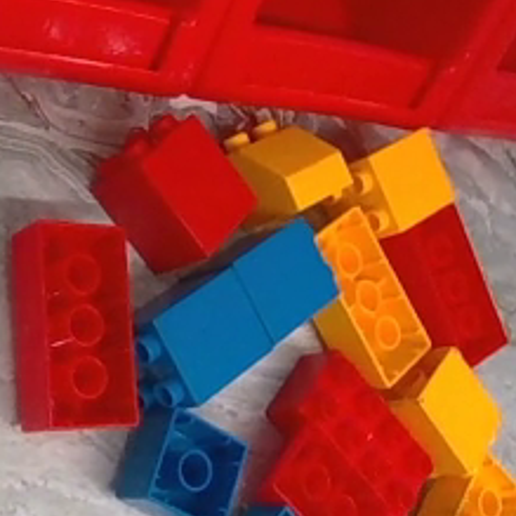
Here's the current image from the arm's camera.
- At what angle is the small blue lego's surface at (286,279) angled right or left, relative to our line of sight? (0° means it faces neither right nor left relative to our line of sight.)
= Right by 43°.
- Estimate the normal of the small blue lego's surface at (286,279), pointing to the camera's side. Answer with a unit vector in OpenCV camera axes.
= (0.65, -0.19, -0.73)
